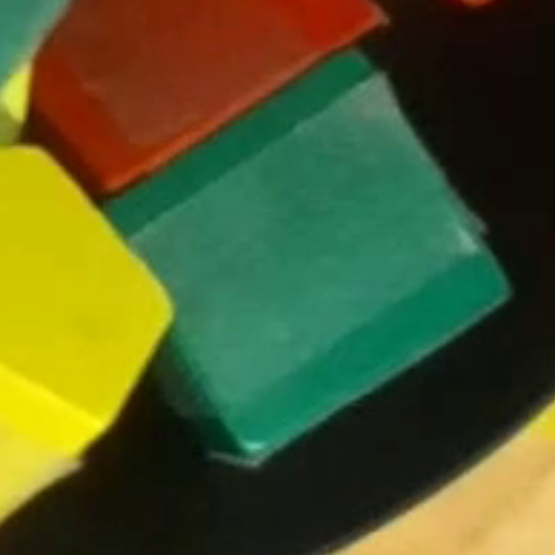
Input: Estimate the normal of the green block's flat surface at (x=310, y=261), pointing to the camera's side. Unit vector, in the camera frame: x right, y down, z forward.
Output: x=0.27, y=0.00, z=-0.96
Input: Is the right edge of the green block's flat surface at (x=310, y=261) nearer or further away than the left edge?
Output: further away
